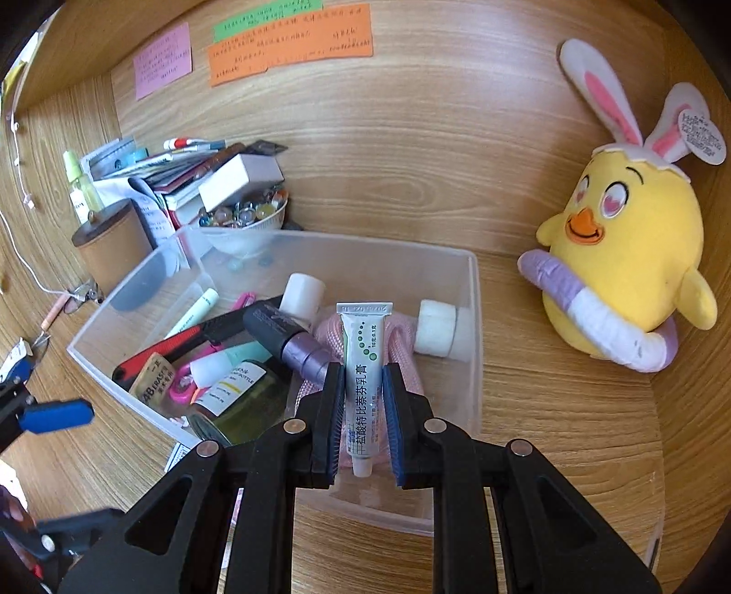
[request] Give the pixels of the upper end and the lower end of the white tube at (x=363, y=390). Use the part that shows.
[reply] (x=364, y=302) and (x=362, y=477)
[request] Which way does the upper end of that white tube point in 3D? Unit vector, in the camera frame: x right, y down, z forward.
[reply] (0.01, -1.00, -0.04)
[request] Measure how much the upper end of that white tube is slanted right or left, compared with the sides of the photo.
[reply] right by 1 deg
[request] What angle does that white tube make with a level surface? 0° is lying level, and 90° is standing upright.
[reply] 49 deg
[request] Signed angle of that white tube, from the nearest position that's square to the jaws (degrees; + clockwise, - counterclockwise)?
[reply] 0
